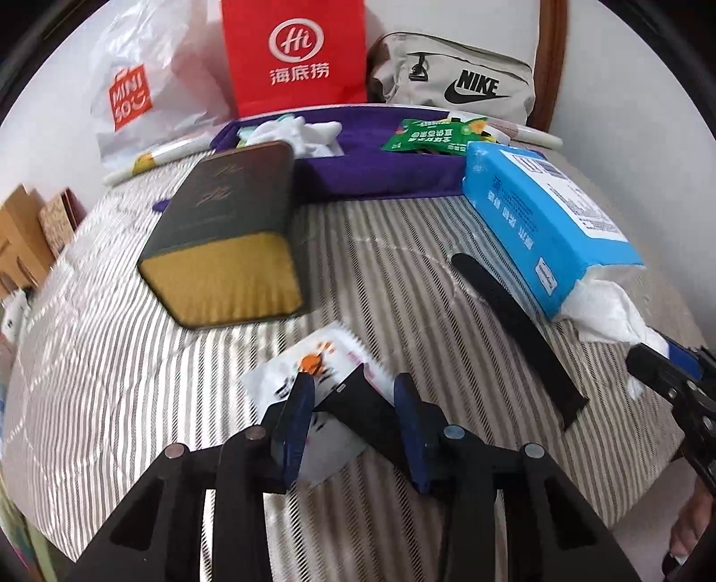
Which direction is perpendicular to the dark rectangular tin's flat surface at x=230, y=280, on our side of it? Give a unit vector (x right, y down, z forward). (0.17, 0.76, -0.63)
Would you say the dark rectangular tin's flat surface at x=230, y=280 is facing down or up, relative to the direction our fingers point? down
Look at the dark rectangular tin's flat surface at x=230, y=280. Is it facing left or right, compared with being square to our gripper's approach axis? right
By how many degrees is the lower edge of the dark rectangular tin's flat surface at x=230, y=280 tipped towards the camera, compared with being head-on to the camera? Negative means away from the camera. -47
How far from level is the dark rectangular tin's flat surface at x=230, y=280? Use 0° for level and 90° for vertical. 90 deg
